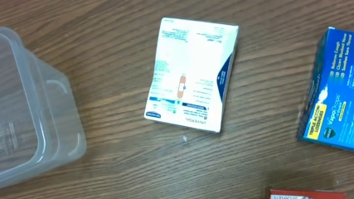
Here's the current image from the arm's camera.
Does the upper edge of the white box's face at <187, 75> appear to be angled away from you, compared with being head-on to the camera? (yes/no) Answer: Yes.
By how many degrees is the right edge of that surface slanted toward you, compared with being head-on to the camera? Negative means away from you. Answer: 6
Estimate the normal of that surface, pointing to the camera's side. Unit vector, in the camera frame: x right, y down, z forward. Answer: [-0.14, -0.18, -0.98]
